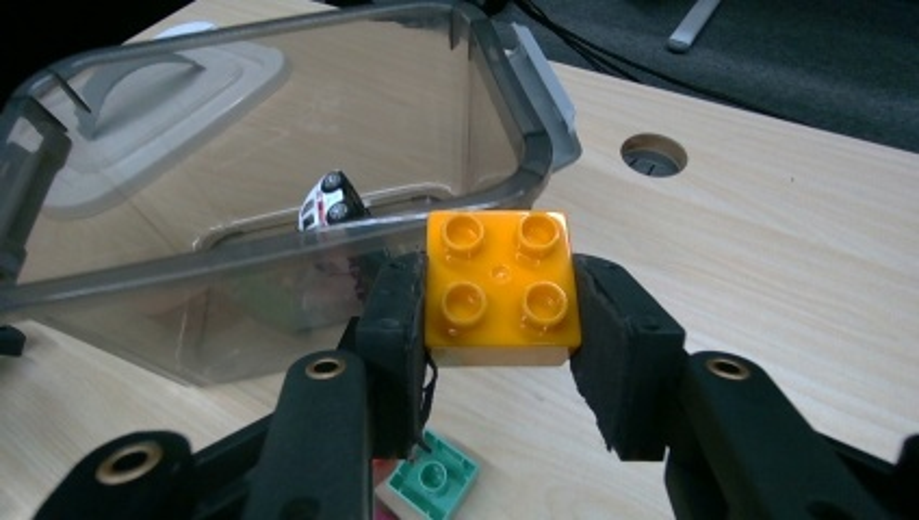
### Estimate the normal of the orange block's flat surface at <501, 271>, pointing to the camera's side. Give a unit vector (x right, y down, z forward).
(-0.03, -0.46, -0.89)

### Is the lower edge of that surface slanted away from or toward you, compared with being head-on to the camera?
toward

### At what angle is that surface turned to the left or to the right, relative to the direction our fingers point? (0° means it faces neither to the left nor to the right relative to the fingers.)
3 degrees left

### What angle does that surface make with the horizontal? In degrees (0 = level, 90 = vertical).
8 degrees

